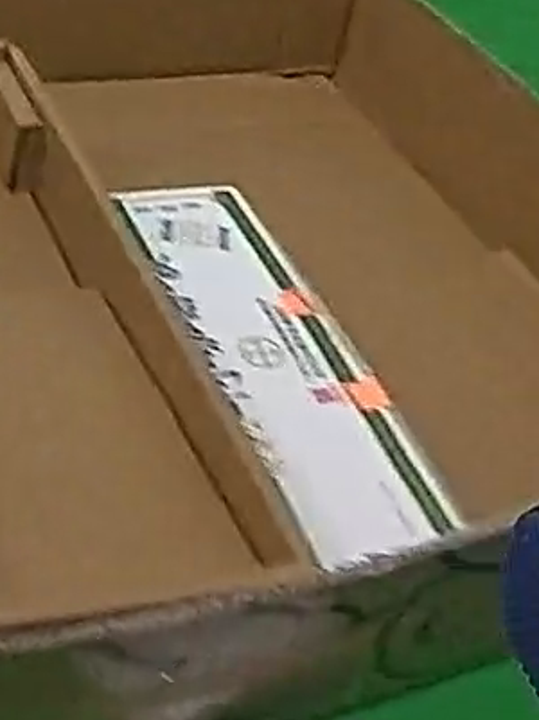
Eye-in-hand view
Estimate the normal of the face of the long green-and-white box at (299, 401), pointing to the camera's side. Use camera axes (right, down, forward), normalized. [0.26, -0.74, -0.61]
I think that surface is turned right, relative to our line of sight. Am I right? Yes
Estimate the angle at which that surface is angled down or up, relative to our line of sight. Up by 49°
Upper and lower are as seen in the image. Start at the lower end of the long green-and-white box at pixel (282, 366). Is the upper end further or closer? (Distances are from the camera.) Further
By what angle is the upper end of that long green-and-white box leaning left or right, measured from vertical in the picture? Left by 31°
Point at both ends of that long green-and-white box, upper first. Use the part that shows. (160, 166) and (400, 566)
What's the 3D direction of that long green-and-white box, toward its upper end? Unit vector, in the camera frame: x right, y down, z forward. [-0.40, -0.66, 0.63]
